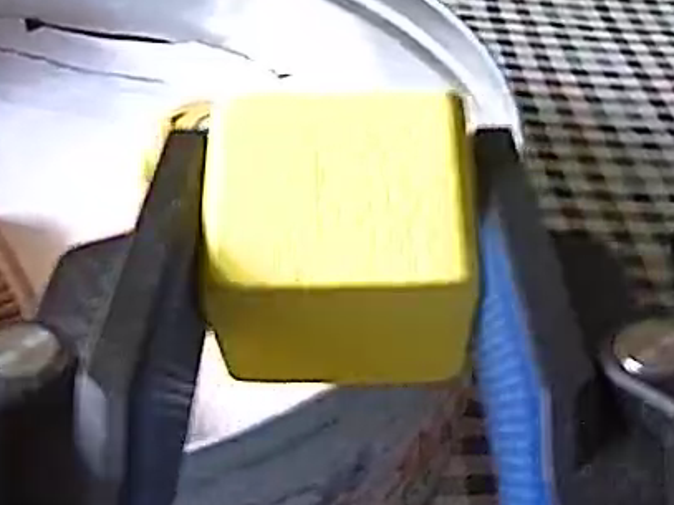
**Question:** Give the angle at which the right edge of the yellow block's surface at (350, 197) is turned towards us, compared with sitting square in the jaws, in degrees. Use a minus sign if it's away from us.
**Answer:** 3

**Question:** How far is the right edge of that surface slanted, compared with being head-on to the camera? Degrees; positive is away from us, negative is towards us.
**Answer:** -2

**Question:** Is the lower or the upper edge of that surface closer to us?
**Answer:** the lower edge

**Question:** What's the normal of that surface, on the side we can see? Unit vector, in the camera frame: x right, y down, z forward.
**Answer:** x=-0.04, y=-0.40, z=-0.92

